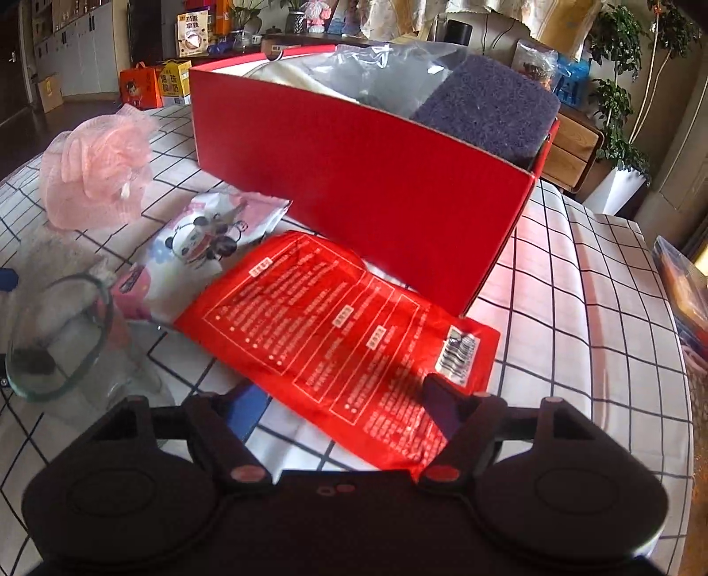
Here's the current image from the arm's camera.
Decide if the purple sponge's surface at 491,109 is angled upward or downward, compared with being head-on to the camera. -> Up
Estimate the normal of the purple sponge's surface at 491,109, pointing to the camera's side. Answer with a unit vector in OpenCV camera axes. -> [-0.11, -0.22, -0.97]
